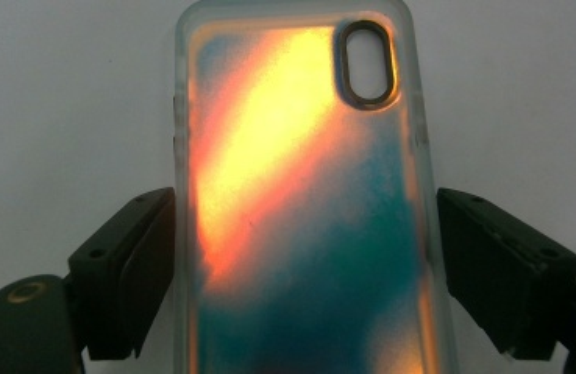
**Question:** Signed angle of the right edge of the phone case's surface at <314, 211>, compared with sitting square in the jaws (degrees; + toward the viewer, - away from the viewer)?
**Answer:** 2

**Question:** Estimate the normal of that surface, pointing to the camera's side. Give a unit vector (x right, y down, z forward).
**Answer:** x=0.01, y=-0.10, z=-0.99

